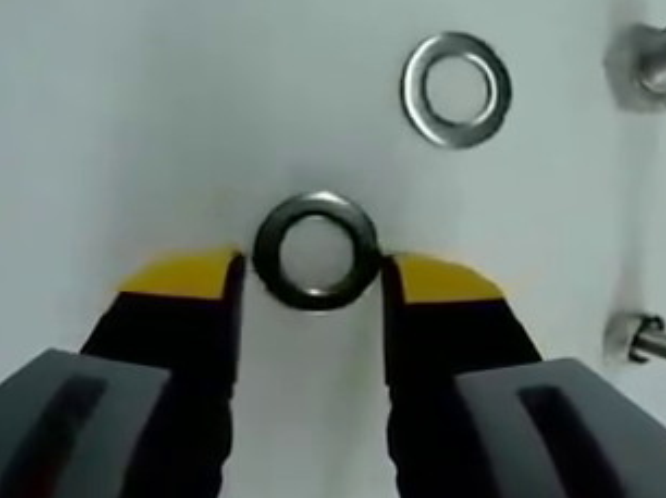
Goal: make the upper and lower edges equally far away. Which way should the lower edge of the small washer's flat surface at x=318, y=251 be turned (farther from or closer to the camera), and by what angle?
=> Turn it 7° closer to the camera.
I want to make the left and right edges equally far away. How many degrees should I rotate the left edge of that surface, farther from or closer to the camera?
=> Turn it 1° farther from the camera.
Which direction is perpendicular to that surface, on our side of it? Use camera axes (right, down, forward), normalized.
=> [0.06, 0.12, -0.99]
